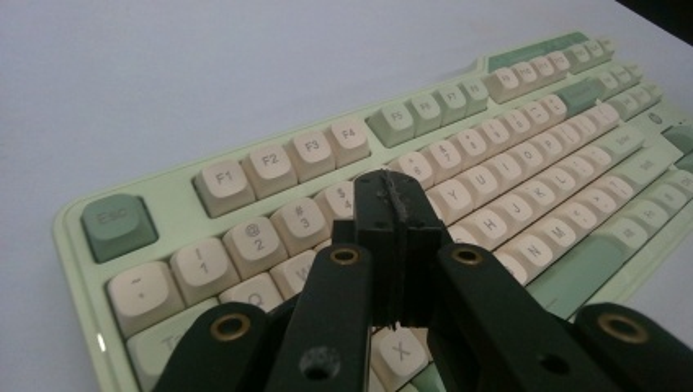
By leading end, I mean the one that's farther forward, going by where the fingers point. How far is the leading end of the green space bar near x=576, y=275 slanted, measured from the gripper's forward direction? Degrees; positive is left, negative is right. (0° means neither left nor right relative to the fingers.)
-56
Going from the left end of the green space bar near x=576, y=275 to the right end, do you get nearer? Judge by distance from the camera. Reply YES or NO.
NO
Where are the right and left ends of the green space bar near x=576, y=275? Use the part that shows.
x=612, y=242 and x=543, y=305
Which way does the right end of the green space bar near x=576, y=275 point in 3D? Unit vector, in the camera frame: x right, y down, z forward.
x=0.81, y=-0.35, z=0.47
